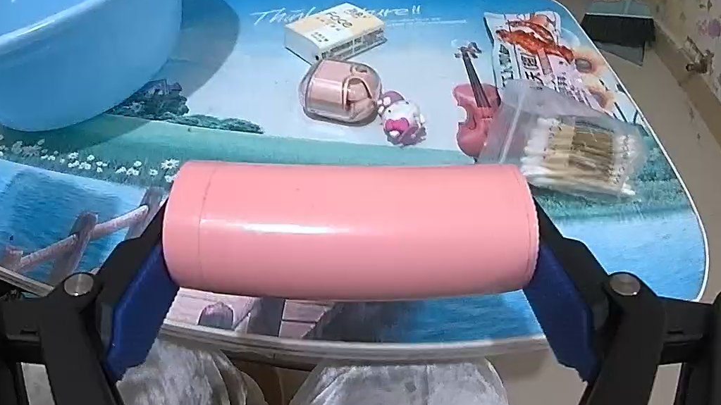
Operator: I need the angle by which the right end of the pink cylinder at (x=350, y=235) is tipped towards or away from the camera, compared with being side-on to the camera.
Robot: Away from the camera by 2 deg
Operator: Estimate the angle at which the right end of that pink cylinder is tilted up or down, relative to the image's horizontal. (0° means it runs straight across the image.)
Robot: 0 deg
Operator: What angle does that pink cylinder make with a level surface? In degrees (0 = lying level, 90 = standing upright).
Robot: 2 deg
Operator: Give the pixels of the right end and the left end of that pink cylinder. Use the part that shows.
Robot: (x=537, y=225) and (x=163, y=225)
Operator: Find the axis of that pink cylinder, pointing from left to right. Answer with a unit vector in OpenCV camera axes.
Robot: [1.00, 0.00, 0.05]
